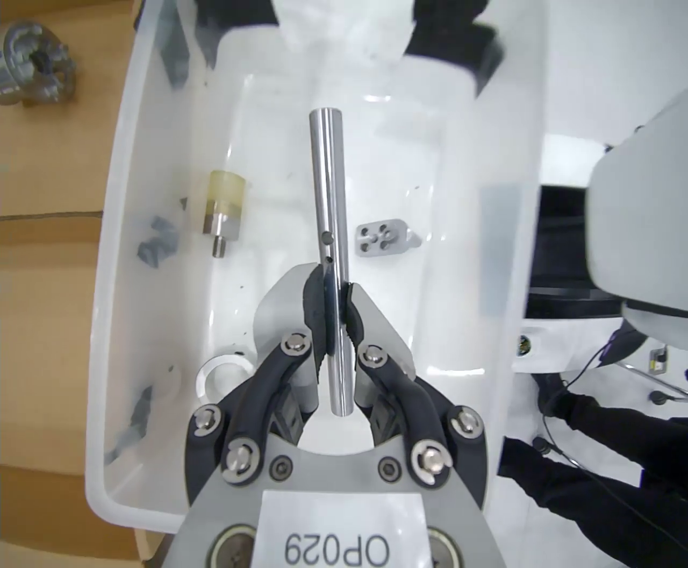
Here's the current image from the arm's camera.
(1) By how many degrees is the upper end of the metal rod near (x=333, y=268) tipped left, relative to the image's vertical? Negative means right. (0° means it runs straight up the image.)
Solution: 4
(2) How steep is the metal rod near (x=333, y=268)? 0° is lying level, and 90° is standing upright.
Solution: 9°.
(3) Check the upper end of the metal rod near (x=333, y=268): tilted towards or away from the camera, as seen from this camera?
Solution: Towards the camera.
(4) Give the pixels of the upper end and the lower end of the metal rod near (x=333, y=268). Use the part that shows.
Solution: (x=323, y=108) and (x=344, y=416)
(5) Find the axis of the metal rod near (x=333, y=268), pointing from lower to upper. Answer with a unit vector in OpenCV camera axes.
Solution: (-0.06, -0.98, -0.17)
